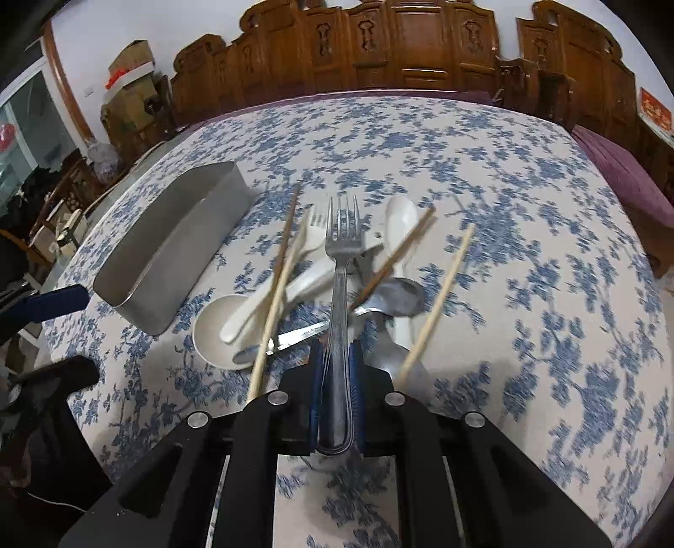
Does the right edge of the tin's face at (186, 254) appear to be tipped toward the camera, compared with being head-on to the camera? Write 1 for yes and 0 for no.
0
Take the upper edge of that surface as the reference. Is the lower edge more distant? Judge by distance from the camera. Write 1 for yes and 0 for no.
1
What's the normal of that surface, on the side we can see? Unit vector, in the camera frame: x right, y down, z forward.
x=0.92, y=0.17, z=-0.35
